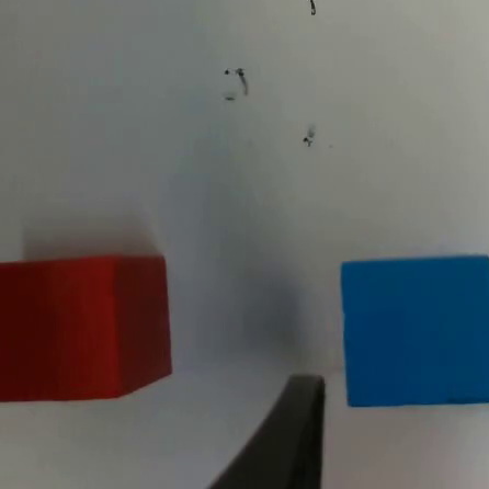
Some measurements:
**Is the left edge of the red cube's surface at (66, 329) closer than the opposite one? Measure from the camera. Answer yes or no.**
no

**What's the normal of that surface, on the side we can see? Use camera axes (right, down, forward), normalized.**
[-0.24, -0.04, -0.97]

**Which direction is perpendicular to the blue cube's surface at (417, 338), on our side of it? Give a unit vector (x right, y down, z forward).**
[-0.25, -0.05, -0.97]

